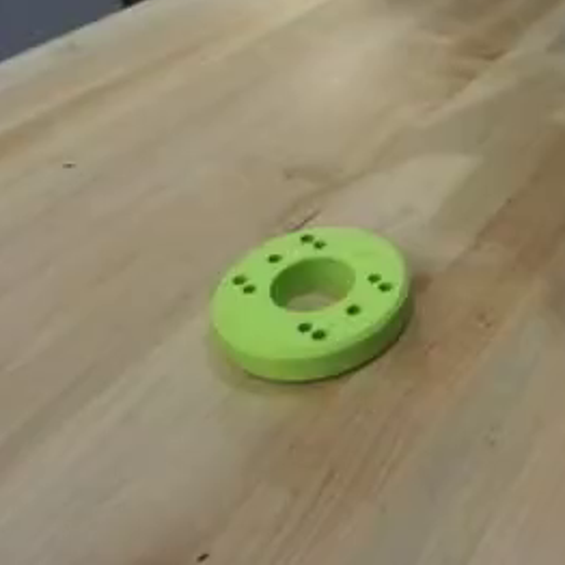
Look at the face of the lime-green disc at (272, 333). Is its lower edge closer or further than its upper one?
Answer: closer
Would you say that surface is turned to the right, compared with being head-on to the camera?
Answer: nope
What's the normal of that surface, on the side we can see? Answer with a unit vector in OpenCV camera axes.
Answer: x=-0.21, y=-0.72, z=-0.65
